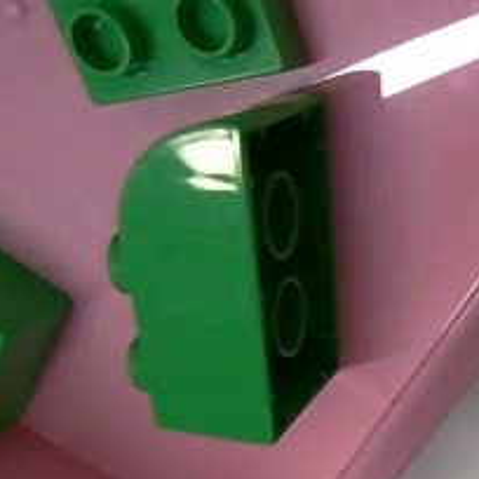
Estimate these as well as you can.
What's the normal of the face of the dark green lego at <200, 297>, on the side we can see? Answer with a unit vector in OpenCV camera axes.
[-0.42, 0.28, -0.86]
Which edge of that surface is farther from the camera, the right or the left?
left
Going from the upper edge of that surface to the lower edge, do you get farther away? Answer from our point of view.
yes
